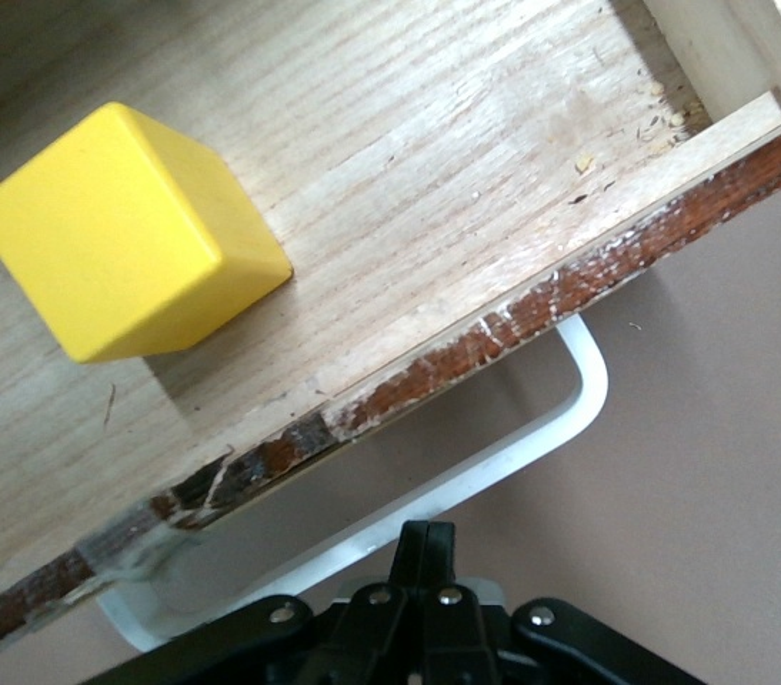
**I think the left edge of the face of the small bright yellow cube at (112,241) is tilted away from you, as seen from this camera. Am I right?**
yes

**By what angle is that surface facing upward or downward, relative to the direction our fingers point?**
0 degrees

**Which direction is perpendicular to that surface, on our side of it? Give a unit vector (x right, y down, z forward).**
x=-0.18, y=0.08, z=-0.98

